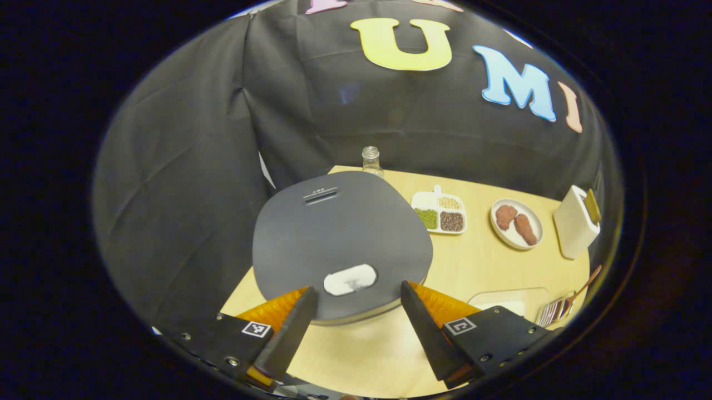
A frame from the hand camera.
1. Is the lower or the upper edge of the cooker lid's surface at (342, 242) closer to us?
the lower edge
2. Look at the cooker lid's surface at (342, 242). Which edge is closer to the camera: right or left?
the right edge
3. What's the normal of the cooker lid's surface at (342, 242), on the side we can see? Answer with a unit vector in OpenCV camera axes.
x=-0.14, y=-0.69, z=-0.71
